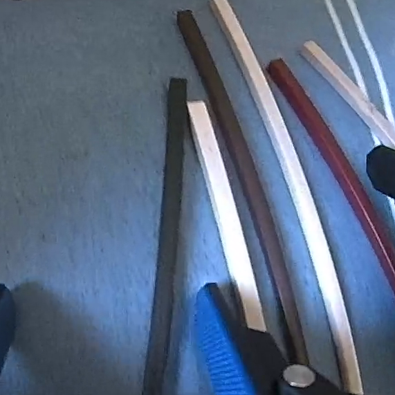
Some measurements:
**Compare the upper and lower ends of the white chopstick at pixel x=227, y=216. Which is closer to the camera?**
The lower end

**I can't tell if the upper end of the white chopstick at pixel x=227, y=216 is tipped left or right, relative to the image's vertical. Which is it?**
Left

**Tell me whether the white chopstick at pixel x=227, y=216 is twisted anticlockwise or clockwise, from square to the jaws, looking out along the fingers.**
Anticlockwise

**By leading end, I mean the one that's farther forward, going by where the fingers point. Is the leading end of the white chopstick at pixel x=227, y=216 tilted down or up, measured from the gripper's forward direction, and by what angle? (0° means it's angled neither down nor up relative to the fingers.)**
50° up

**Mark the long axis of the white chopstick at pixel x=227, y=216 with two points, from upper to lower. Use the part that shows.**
x=192, y=100 and x=255, y=332

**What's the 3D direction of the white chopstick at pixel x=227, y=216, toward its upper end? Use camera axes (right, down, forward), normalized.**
x=-0.24, y=-0.90, z=0.35

